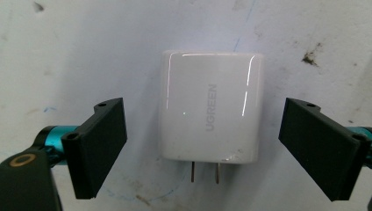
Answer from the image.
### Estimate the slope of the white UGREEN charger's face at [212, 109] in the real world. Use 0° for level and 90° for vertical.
3°

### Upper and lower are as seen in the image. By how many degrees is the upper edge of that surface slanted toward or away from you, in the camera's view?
4° toward me

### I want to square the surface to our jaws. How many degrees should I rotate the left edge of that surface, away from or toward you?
turn it 4° toward me

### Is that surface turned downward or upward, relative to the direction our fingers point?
upward

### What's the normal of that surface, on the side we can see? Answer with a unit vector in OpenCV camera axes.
(-0.07, 0.05, -1.00)

